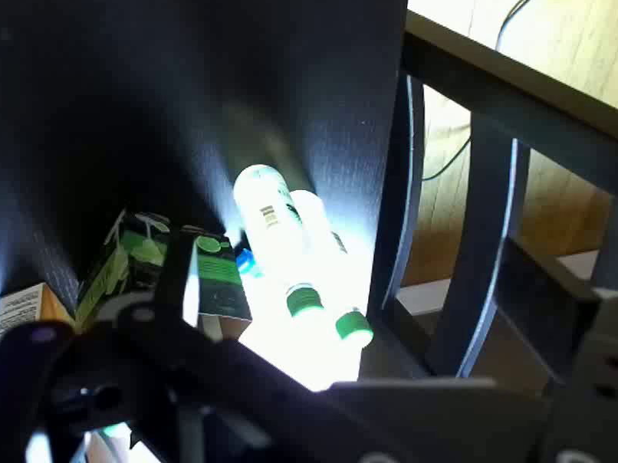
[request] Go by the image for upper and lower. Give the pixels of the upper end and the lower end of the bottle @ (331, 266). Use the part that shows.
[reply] (305, 187) and (358, 349)
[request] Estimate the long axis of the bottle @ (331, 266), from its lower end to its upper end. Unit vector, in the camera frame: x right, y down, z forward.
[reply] [-0.22, -0.72, 0.66]
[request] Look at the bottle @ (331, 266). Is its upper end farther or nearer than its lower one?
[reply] Farther
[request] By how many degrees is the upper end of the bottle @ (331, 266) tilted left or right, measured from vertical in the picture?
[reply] 18° left
